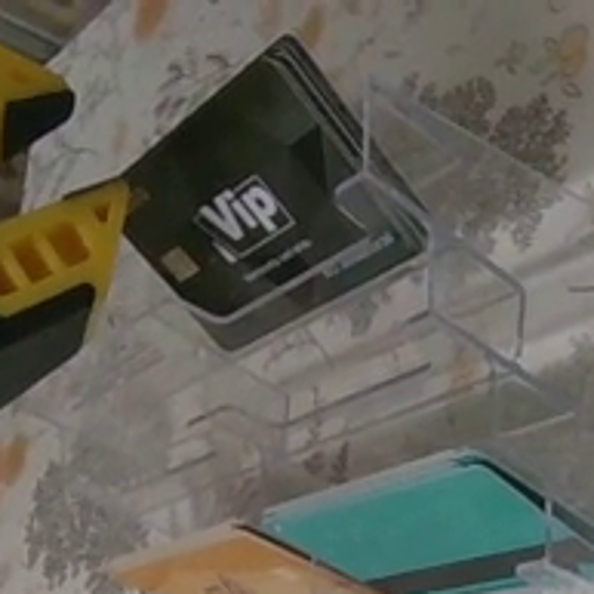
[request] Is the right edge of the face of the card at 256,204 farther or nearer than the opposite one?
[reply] nearer
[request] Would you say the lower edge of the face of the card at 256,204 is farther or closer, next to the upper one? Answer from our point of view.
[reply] farther
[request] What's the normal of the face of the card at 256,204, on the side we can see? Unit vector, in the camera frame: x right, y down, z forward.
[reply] [-0.39, 0.66, -0.64]
